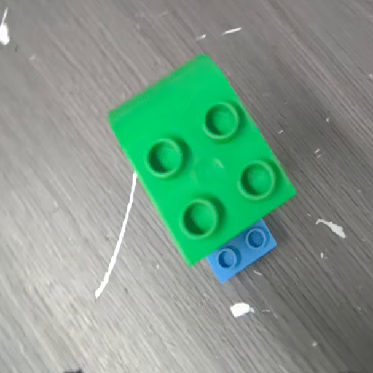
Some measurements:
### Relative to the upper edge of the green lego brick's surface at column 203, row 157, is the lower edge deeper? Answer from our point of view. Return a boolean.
false

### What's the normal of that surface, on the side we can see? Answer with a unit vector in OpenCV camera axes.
x=-0.08, y=-0.14, z=-0.99

